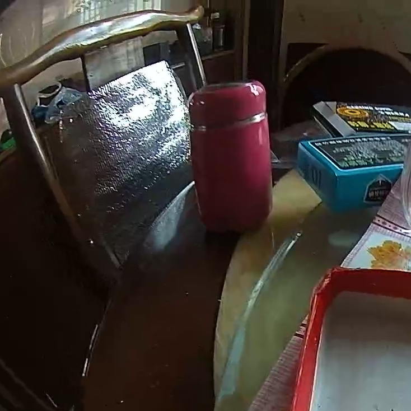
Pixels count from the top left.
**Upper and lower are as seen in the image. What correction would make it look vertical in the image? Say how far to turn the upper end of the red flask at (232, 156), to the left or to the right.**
Turn it right by 4 degrees.

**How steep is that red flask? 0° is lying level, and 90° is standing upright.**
85 degrees.

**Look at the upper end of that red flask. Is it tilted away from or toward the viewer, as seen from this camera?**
Toward.

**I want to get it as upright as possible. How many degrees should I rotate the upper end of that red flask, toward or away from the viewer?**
Turn it toward the viewer by 5 degrees.

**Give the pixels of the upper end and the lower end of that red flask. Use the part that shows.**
(229, 82) and (239, 232)

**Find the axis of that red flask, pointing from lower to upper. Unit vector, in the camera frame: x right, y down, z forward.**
(-0.19, -0.90, -0.39)

